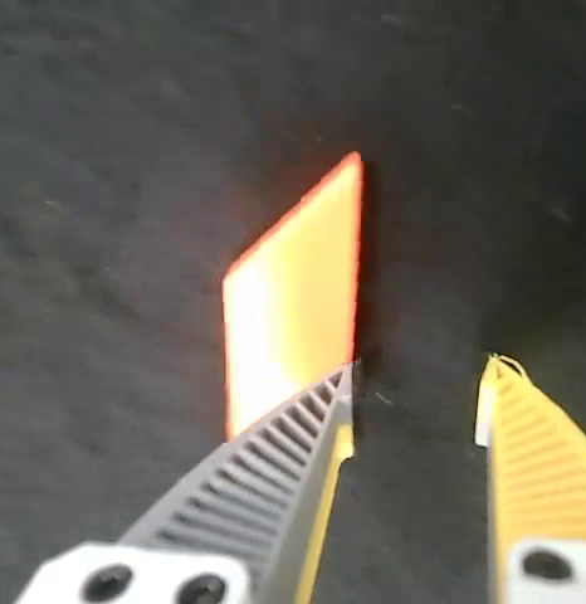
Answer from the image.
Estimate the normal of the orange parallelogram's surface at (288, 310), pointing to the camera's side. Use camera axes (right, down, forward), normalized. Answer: x=-0.10, y=0.47, z=-0.88
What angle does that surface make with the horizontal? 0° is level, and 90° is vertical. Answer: 0 deg
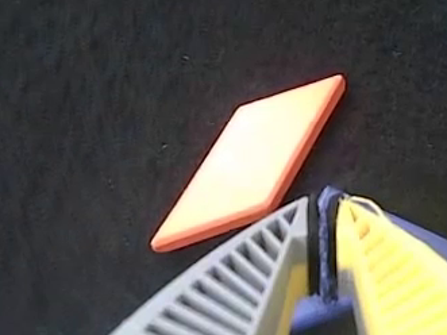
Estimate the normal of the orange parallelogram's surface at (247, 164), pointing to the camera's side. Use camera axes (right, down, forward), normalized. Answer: x=-0.33, y=-0.38, z=-0.86
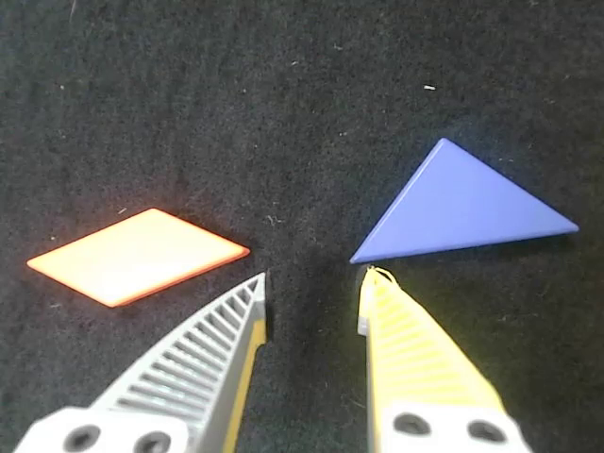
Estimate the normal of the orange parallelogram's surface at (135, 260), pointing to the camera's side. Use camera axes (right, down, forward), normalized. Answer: x=-0.15, y=-0.20, z=-0.97
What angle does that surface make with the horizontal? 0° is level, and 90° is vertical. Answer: 8 deg
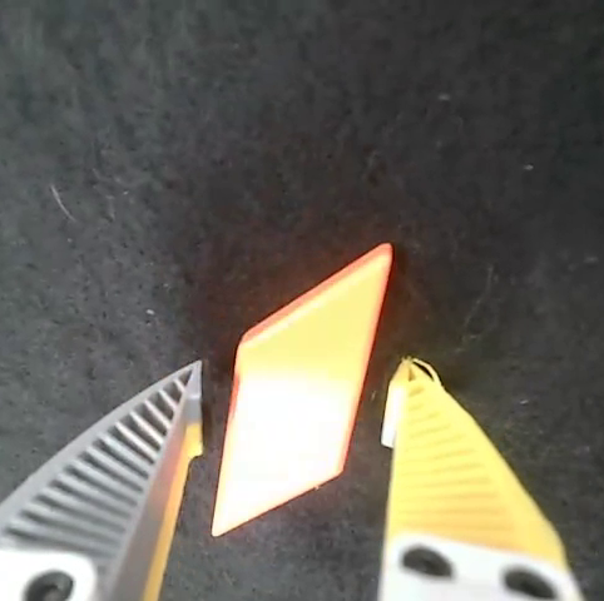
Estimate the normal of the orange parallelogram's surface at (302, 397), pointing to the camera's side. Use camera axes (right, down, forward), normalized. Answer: x=-0.04, y=0.41, z=-0.91
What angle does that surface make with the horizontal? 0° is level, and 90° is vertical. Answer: 2 deg
